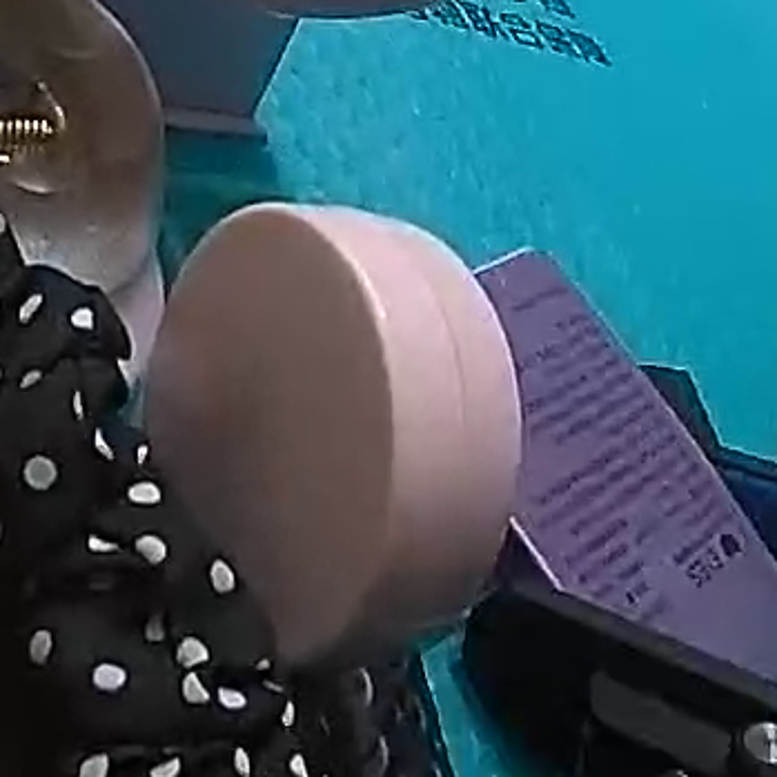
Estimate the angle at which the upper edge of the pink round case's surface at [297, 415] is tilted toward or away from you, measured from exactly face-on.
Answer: 1 degree away.
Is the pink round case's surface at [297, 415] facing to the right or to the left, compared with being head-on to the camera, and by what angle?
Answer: 48 degrees left.
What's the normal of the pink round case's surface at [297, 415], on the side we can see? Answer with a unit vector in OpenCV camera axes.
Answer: [-0.70, -0.03, -0.72]
